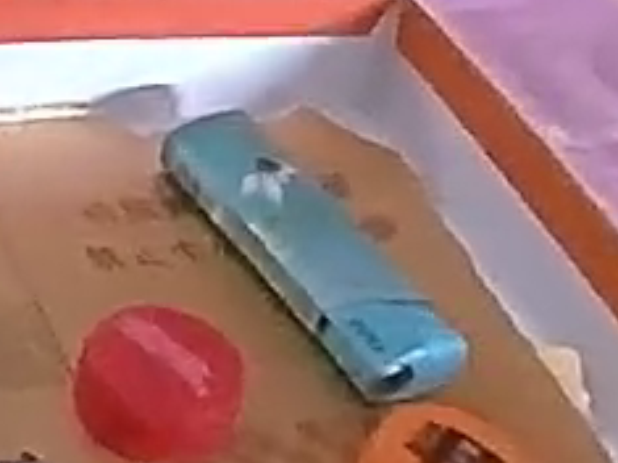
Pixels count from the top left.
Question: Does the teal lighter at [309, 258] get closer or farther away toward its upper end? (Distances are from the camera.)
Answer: farther away

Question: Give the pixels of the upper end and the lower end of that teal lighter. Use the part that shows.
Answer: [179, 122] and [436, 396]

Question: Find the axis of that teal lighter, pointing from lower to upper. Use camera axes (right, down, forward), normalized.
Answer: (-0.56, -0.58, 0.59)

